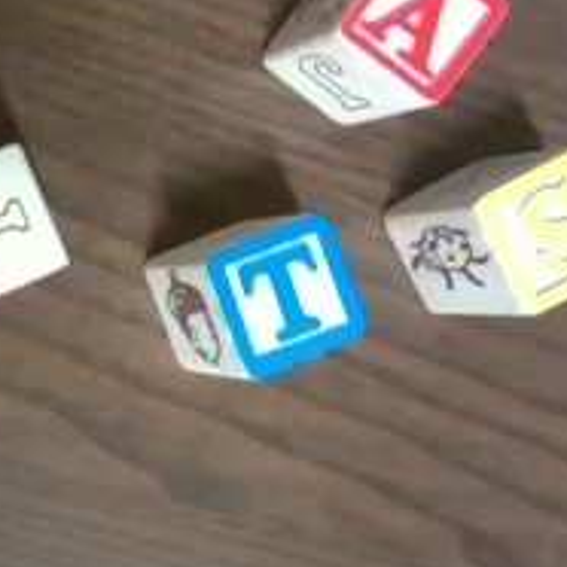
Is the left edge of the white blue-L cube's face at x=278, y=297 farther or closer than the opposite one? closer
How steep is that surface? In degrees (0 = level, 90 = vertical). 1°
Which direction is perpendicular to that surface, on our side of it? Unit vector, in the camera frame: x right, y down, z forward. (0.51, -0.01, -0.86)
